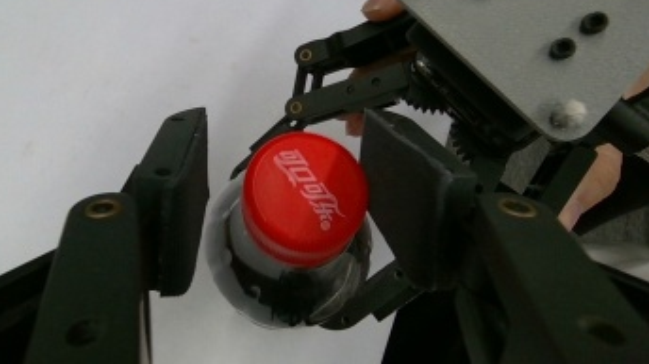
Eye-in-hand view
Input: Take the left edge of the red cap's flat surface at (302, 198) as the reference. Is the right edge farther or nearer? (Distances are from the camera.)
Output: farther
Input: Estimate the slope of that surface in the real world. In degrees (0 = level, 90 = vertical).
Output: 4°
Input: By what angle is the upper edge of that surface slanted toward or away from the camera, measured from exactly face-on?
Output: 19° away
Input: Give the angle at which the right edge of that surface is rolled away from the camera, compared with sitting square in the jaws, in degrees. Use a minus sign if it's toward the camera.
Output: 4
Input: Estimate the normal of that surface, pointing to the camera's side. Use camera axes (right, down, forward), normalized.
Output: [0.22, -0.35, -0.91]
